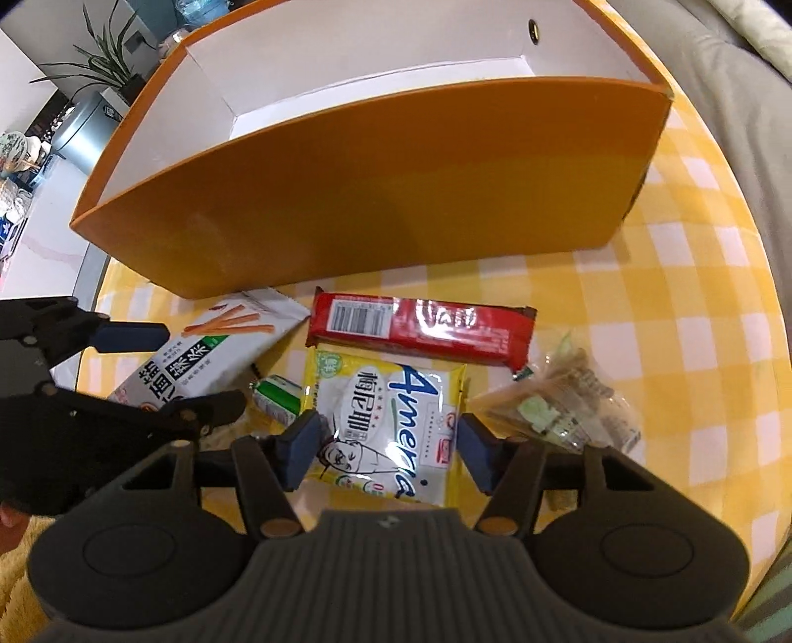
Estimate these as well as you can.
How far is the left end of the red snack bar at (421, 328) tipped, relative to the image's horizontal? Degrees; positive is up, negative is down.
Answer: 7
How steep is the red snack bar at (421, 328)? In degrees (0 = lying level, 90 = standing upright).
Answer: 2 degrees
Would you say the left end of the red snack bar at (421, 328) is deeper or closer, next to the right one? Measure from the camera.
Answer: deeper
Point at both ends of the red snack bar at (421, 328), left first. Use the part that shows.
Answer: (309, 314) and (532, 343)
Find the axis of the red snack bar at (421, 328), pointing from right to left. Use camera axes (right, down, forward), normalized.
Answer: (-0.96, -0.12, 0.24)
